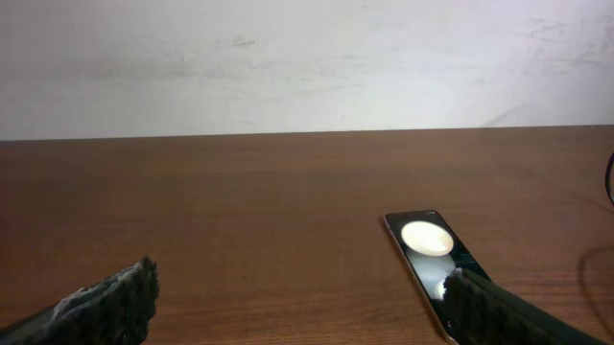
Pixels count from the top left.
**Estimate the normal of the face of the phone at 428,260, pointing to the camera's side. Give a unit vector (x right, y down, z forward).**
x=-0.02, y=-0.85, z=-0.53

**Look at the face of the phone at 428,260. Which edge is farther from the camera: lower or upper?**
Upper.

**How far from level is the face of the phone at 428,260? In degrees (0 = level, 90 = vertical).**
2 deg.

